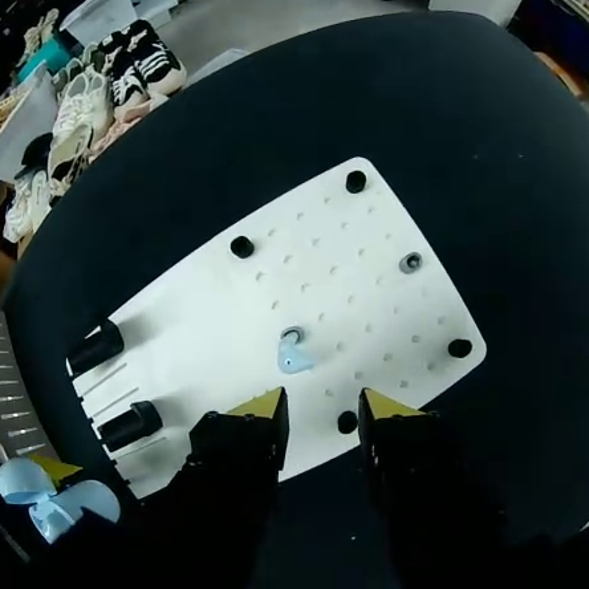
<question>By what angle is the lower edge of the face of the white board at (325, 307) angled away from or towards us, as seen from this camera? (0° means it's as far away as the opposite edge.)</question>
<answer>3 degrees towards us</answer>
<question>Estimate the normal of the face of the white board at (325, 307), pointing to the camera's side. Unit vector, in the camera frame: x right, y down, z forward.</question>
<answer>(-0.13, -0.09, -0.99)</answer>
